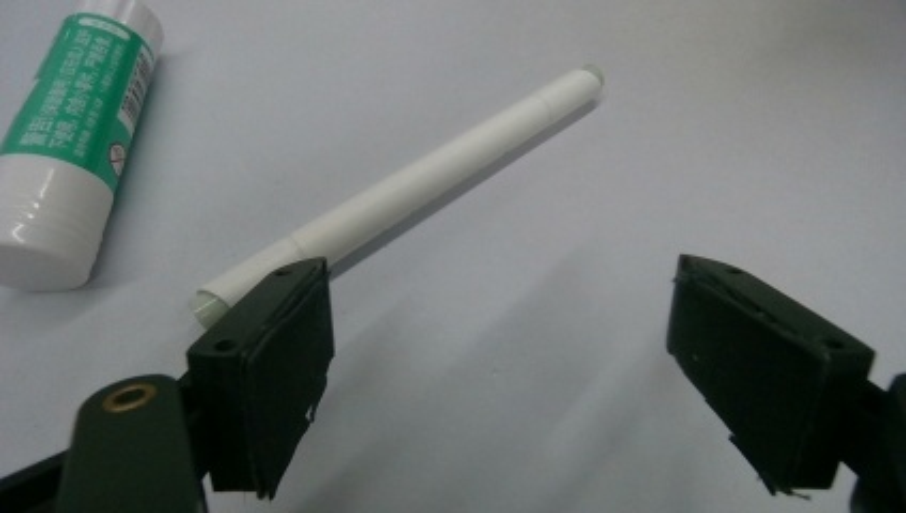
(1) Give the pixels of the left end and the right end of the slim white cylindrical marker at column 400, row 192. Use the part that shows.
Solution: column 192, row 311 and column 603, row 78
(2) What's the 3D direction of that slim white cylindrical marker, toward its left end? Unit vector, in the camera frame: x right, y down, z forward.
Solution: (-0.78, 0.51, -0.35)
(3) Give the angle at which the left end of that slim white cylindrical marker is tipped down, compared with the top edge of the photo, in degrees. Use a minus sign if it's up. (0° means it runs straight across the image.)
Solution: 30
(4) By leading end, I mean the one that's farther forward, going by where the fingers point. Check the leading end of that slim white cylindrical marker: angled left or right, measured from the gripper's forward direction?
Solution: Right
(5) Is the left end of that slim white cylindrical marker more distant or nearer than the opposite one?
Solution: Nearer
